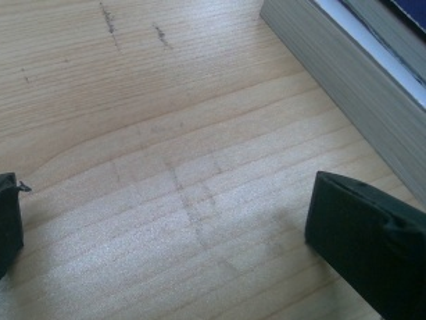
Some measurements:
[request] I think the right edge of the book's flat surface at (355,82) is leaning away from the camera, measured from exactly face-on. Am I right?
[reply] No.
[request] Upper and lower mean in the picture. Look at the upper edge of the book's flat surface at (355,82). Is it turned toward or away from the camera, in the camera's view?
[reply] Toward the camera.
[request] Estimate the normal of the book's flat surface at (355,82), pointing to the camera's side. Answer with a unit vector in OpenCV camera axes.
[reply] x=-0.86, y=0.30, z=-0.42
